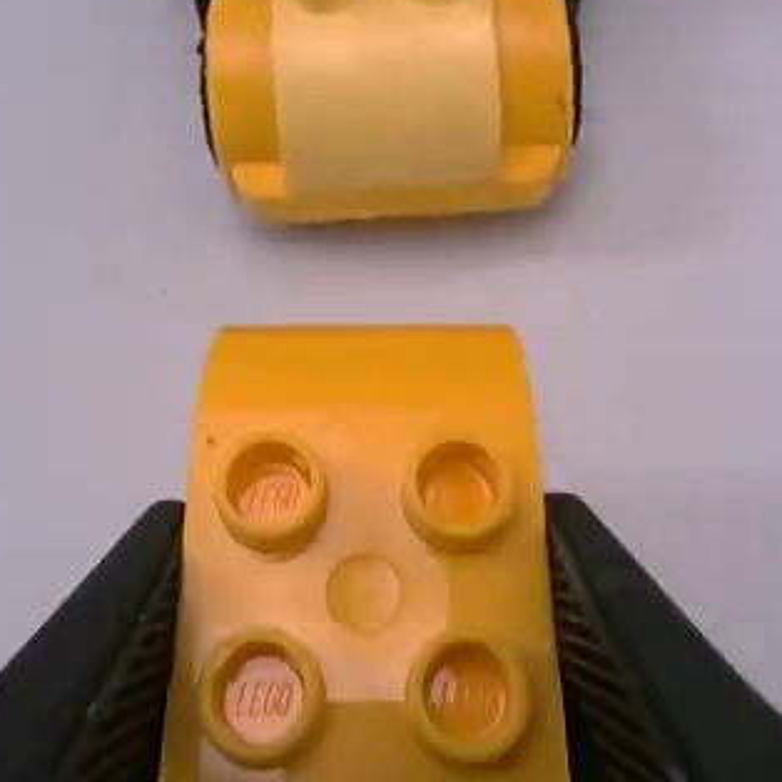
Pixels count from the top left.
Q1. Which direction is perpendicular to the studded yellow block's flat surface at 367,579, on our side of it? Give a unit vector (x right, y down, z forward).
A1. [0.01, -0.35, -0.94]

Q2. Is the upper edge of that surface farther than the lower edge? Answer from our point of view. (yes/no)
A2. yes

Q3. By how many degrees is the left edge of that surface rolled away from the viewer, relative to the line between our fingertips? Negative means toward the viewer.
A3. 0

